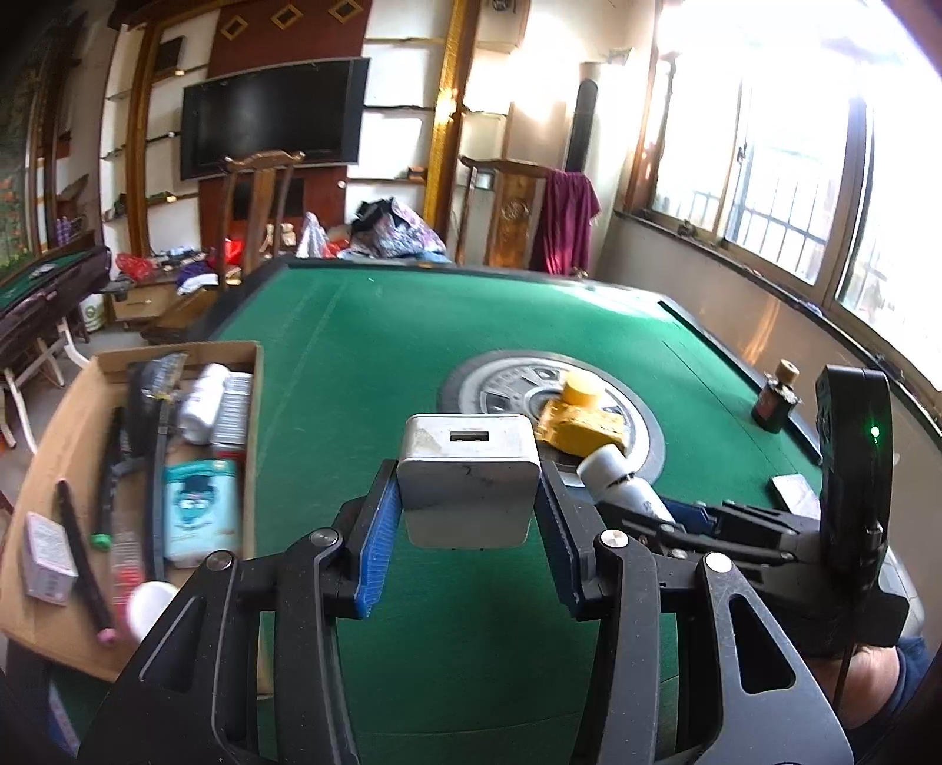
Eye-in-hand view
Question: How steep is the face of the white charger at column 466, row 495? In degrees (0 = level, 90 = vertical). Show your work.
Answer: Normal (right, down, forward): [0.02, 0.42, -0.91]
Up: [0.14, -0.82, -0.56]
Result: 81°.

